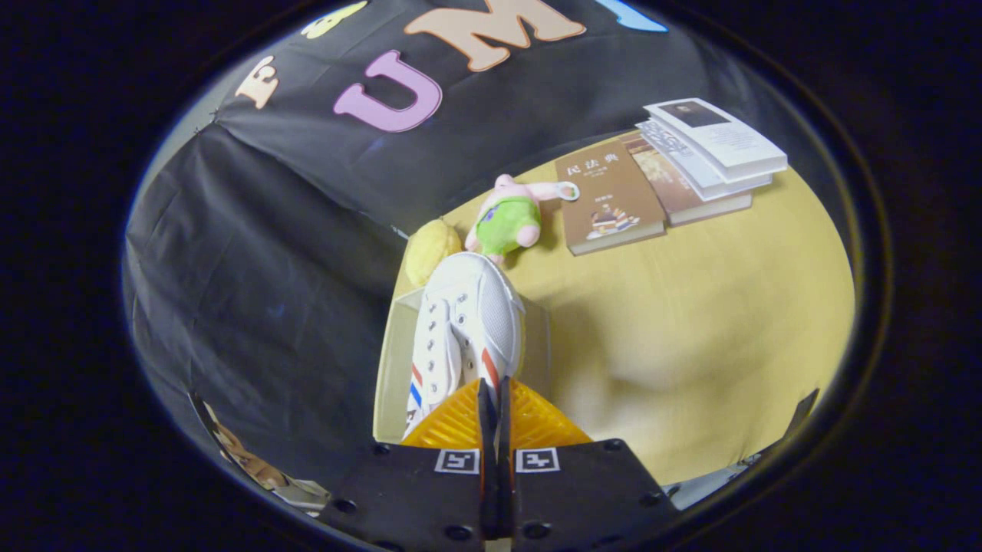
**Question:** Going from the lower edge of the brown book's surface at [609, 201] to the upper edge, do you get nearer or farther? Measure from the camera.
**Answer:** Farther

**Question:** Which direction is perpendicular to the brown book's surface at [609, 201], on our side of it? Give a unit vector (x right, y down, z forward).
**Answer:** x=-0.62, y=-0.41, z=-0.68

